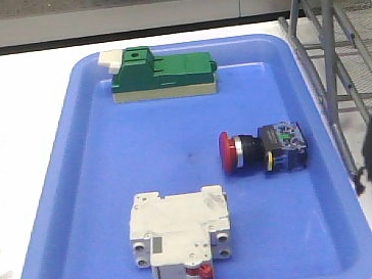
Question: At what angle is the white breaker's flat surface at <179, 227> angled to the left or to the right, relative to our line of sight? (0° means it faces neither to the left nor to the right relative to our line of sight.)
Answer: 5° left

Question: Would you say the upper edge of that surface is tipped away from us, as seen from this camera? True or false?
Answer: true

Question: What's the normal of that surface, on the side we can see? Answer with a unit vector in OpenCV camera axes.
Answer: (-0.07, -0.71, -0.70)

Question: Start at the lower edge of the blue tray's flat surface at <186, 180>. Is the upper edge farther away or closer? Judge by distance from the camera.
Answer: farther away

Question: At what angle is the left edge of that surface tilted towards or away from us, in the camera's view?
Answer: 7° away

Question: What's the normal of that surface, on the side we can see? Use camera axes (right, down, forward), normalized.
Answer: (-0.09, -0.72, -0.69)

